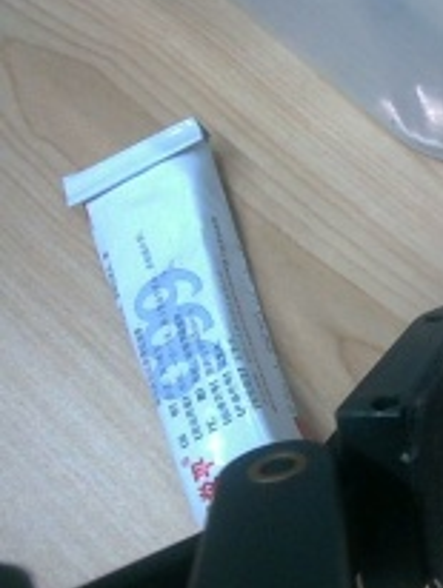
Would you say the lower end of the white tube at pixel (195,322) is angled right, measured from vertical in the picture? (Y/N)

Y

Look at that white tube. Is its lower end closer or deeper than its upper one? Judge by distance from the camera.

closer

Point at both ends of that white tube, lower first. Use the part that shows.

(254,504) and (131,124)

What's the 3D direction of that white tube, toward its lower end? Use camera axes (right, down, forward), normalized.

(0.22, 0.77, -0.60)

